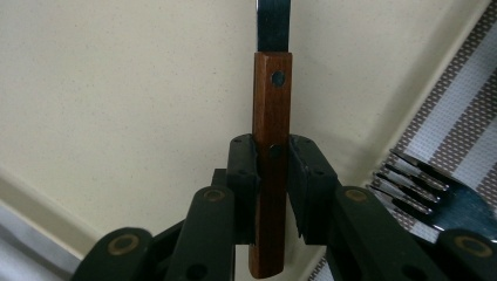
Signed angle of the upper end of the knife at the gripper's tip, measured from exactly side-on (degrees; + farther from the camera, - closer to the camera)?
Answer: -13
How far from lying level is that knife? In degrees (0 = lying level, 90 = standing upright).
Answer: 5°
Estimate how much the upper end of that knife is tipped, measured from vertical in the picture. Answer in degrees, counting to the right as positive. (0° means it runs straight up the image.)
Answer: 1
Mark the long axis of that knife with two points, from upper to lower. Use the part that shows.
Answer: (274,0) and (270,279)
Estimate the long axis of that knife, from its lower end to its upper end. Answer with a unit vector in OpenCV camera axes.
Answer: (0.00, -0.98, -0.18)
